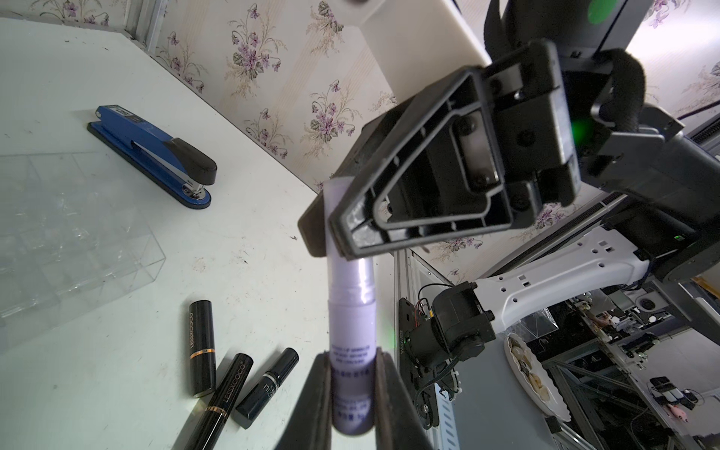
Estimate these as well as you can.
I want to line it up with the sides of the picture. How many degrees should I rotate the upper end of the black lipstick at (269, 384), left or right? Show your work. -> Ends: upper (295, 351); lower (237, 422)
Result: Turn it left by 39 degrees
